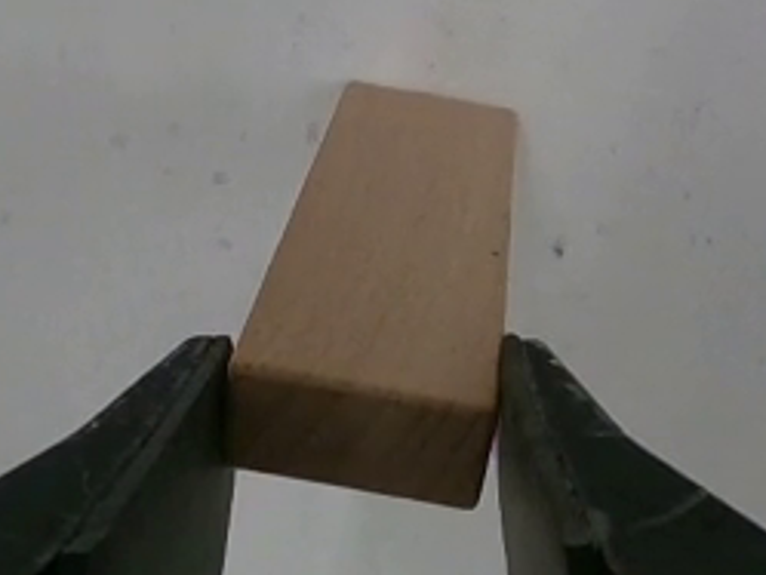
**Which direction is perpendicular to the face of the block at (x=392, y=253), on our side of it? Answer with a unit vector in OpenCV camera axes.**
[0.11, -0.85, -0.51]

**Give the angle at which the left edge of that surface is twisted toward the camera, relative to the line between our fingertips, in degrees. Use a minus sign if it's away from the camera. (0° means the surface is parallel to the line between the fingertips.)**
7

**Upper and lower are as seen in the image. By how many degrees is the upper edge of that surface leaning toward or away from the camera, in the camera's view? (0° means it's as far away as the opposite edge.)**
away by 61°

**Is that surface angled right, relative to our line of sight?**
yes

